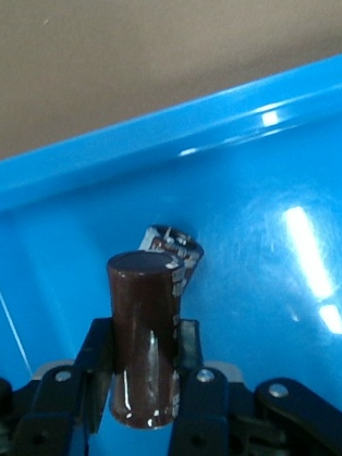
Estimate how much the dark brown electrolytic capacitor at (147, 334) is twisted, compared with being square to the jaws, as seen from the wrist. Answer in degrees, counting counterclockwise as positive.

-2

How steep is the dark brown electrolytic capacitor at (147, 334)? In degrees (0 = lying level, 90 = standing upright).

7 degrees

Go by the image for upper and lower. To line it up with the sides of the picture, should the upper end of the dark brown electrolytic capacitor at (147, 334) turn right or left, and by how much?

0 degrees

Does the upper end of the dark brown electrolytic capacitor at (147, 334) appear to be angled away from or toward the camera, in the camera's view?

toward

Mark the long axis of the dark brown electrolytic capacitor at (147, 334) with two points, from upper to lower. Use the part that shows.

(147, 251) and (146, 428)

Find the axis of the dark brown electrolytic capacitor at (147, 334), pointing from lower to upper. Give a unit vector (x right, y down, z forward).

[0.01, -0.99, -0.13]

